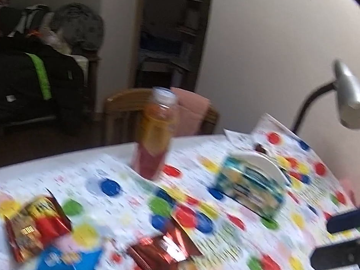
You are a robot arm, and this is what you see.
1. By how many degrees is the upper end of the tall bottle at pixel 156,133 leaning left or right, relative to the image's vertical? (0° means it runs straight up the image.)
15° right
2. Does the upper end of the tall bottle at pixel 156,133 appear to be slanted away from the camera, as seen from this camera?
no
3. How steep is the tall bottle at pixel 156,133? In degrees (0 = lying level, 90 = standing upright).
81°
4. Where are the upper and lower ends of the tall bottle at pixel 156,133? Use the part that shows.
167,88 and 143,177
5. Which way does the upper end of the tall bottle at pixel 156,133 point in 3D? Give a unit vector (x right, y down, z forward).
[0.30, -0.91, -0.28]
